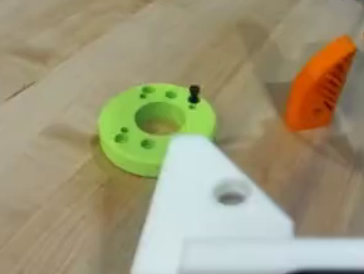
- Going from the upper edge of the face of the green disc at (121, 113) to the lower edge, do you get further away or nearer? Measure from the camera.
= nearer
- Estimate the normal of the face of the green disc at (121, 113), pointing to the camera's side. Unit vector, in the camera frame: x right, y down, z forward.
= (0.04, -0.69, -0.72)
